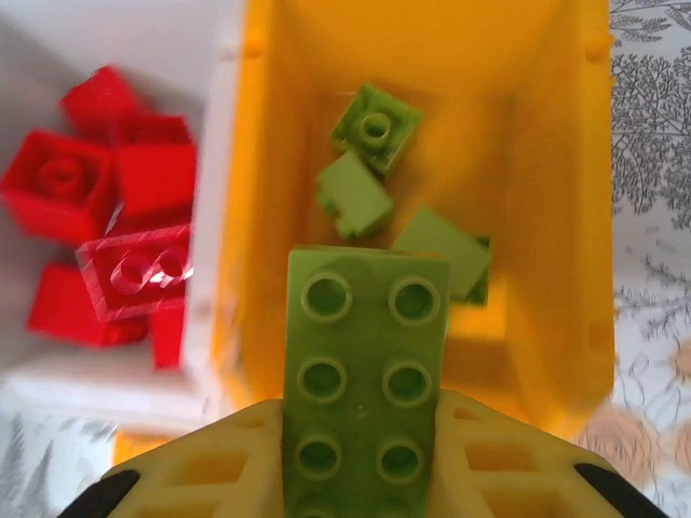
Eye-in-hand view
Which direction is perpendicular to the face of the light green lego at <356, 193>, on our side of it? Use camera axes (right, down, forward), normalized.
x=-0.12, y=-0.10, z=-0.99

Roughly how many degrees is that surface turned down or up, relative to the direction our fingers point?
31° up

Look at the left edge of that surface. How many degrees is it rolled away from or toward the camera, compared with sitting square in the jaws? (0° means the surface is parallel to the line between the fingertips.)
6° away

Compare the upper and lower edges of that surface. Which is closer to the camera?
lower

